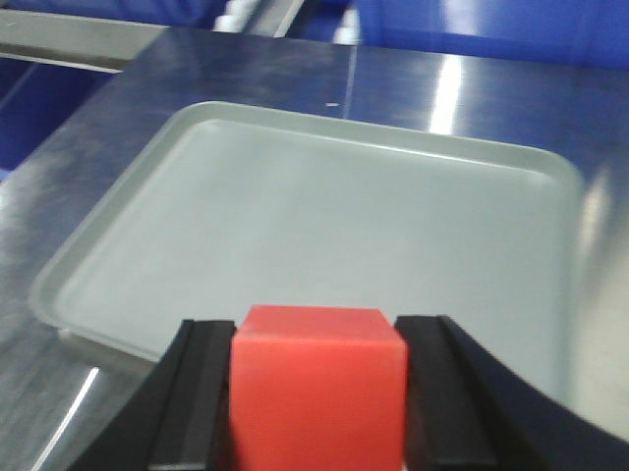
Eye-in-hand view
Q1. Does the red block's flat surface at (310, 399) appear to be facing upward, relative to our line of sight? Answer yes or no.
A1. No.

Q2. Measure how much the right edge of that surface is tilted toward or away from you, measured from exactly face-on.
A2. 5° away from me.

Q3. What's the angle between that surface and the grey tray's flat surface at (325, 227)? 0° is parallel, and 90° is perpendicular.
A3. 43°.

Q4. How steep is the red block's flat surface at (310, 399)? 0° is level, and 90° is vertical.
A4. 45°.

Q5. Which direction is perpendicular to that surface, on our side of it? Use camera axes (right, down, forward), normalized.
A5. x=0.08, y=0.08, z=-0.99

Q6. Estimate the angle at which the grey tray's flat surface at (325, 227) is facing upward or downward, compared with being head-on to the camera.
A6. 38° upward.

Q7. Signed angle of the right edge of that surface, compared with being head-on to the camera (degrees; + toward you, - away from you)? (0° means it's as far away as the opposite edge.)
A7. 7

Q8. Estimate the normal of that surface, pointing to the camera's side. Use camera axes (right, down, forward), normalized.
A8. x=-0.11, y=-0.60, z=-0.79

